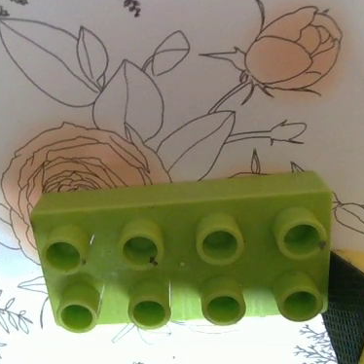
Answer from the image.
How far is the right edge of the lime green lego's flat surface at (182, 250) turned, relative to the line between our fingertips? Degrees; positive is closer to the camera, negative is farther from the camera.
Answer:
2
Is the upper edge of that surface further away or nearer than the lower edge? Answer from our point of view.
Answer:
nearer
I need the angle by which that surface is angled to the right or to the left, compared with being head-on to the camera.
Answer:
3 degrees to the right
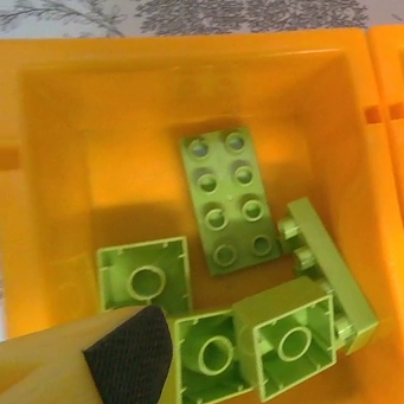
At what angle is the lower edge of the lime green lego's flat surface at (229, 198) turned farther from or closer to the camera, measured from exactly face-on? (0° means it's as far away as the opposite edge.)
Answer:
7 degrees closer to the camera
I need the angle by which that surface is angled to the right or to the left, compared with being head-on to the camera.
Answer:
3 degrees to the right
